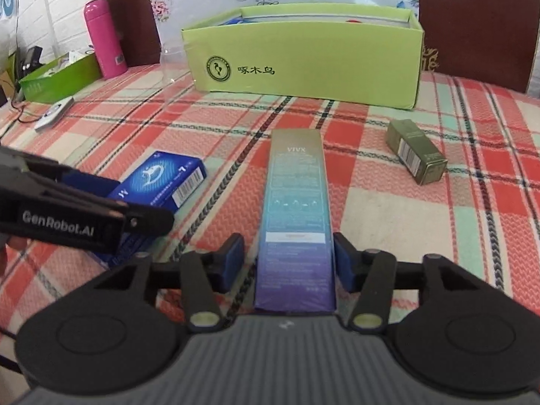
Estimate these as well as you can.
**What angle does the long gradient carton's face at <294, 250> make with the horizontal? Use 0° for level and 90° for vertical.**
2°

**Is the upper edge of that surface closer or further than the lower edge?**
further

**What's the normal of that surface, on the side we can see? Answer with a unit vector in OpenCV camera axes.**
(-0.09, -0.65, -0.75)

